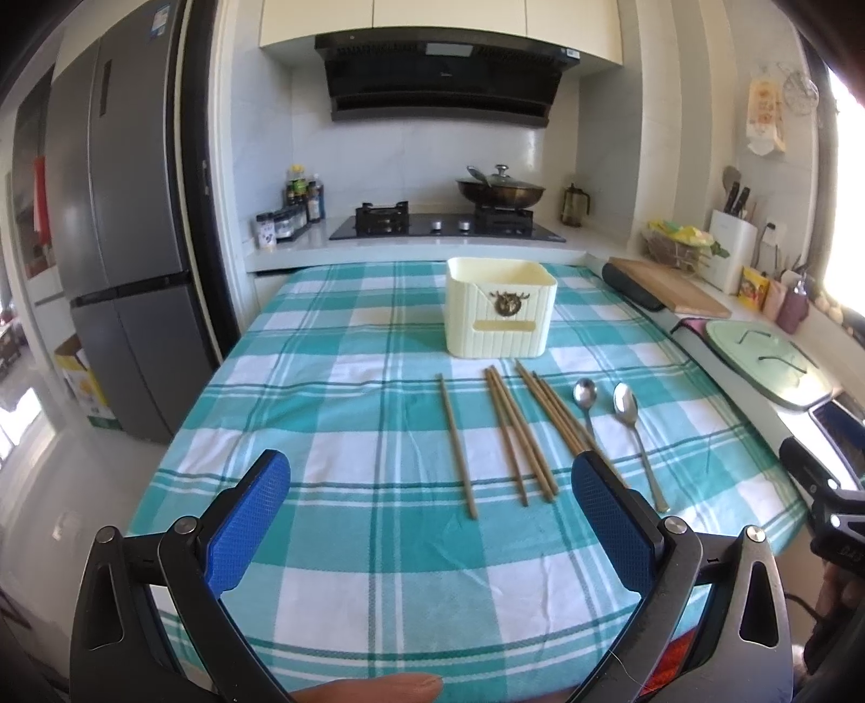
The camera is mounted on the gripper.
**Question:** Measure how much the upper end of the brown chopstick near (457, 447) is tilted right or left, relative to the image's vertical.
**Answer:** 14 degrees left

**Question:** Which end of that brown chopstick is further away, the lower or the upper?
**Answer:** upper

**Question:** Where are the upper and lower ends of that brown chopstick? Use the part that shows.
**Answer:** (439, 374) and (474, 519)

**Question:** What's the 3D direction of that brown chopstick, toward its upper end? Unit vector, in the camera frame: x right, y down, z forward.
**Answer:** [-0.13, -0.53, 0.84]

